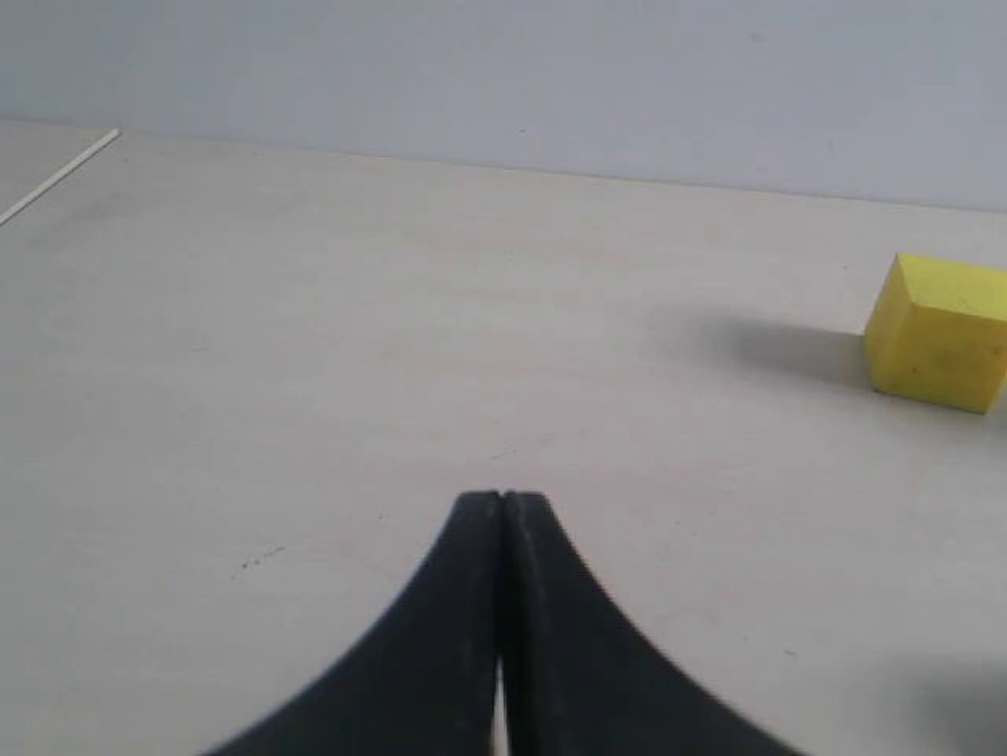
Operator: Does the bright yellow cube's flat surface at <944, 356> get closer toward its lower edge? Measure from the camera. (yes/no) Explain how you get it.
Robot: Normal (right, down, forward): x=-0.27, y=0.58, z=-0.77
Result: no
